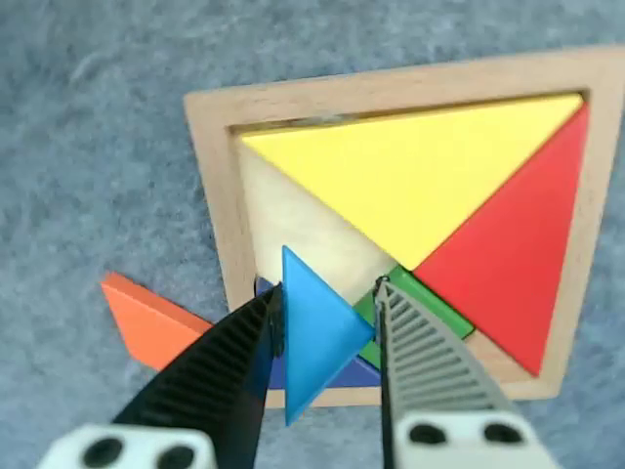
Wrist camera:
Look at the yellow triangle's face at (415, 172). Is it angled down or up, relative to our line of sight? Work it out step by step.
Normal (right, down, forward): (-0.01, 0.41, -0.91)
Result: down
